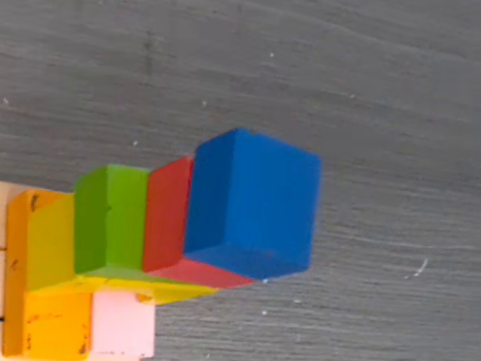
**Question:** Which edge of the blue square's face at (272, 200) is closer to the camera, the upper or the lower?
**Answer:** The lower edge

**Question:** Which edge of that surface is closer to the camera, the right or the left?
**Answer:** The left edge

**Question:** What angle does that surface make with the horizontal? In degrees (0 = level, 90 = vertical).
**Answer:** 1°

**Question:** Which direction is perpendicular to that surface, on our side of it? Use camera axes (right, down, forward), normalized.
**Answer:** x=0.74, y=-0.25, z=-0.62

